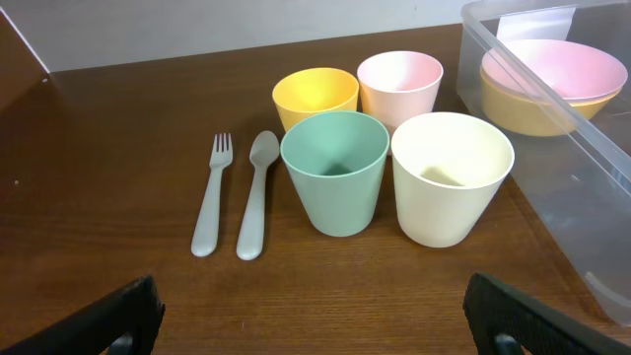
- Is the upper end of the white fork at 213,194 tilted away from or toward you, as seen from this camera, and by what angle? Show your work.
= Ends: upper 225,133; lower 200,256
Axis, lower to upper (right, down, forward): x=-0.08, y=-0.69, z=0.72
Result: 44° away
